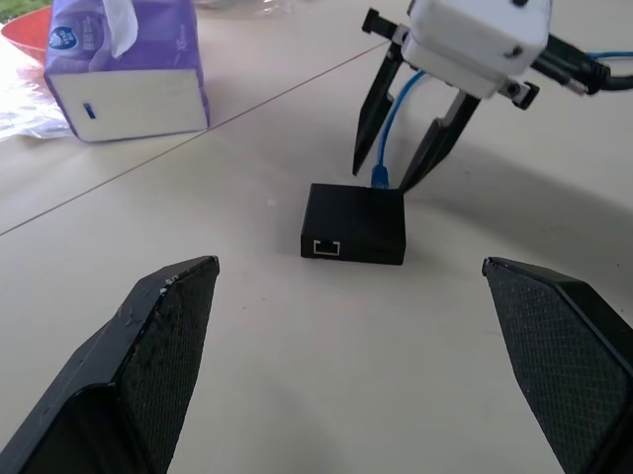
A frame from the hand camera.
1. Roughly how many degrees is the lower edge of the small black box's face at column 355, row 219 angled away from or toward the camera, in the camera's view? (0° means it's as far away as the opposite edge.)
42° toward the camera
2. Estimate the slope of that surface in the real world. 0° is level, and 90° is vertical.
2°
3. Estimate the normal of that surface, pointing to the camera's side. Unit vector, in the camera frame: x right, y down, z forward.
(0.01, -0.63, -0.78)
